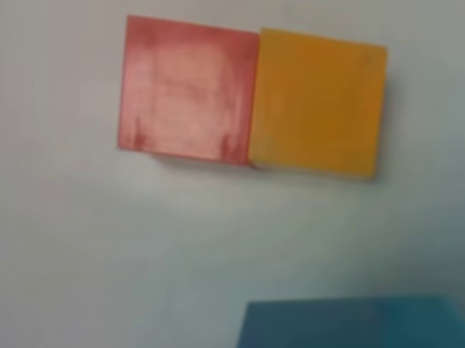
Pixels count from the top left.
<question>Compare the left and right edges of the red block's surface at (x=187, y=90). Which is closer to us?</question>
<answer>the right edge</answer>
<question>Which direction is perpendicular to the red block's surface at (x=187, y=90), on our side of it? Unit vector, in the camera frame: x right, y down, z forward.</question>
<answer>(-0.11, 0.00, -0.99)</answer>
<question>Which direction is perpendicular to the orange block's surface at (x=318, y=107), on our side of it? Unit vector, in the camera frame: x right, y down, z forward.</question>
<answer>(-0.07, -0.05, -1.00)</answer>
